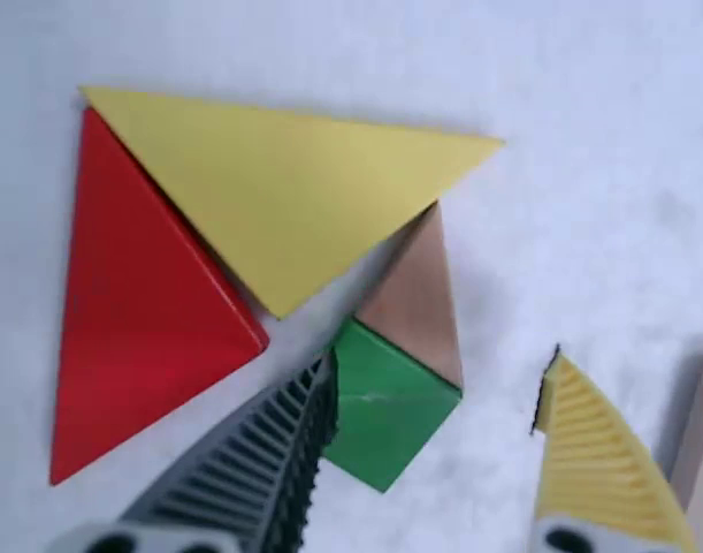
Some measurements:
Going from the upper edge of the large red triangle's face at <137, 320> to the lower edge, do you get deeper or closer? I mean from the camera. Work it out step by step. Normal (right, down, forward): [-0.03, 0.21, -0.98]
Result: Deeper.
